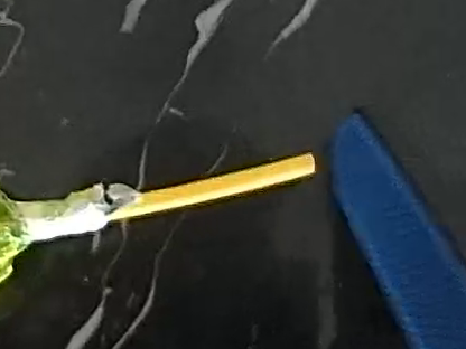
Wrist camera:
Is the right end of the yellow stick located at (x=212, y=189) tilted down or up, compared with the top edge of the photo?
Up.

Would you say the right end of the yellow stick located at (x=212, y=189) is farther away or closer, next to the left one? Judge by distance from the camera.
Farther away.

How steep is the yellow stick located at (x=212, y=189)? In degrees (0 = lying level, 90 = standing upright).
6 degrees.

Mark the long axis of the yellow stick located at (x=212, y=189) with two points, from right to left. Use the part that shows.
(x=315, y=162) and (x=107, y=212)

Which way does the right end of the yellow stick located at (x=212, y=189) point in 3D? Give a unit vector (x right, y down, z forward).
x=0.95, y=-0.22, z=0.20

